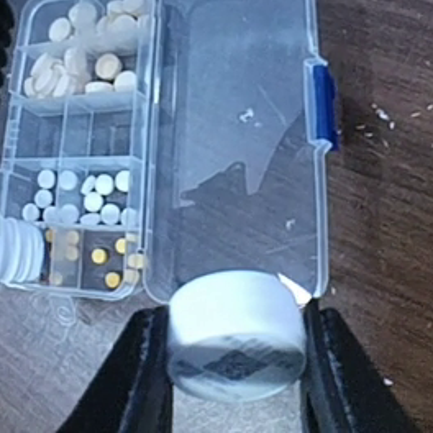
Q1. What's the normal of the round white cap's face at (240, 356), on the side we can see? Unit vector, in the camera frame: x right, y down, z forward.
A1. (0.03, 0.63, -0.77)

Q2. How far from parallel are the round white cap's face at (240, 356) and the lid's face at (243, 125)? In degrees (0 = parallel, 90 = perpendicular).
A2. 50°.

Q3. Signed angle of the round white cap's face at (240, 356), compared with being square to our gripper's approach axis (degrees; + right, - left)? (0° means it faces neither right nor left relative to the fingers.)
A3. 3

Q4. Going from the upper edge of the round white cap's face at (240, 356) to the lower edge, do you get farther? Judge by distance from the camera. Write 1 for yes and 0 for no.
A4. 1

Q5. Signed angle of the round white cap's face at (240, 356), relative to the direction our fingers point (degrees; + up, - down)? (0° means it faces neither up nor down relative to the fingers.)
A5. 3

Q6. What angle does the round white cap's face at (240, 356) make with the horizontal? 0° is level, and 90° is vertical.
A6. 50°.

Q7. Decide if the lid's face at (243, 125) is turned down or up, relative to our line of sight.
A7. Up.

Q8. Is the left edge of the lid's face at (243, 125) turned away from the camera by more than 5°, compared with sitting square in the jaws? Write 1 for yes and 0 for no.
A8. 1

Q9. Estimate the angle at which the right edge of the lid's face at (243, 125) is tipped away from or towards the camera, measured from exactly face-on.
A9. 17° towards the camera.

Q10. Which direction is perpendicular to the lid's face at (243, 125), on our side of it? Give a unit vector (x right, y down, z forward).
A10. (-0.33, -0.11, -0.94)

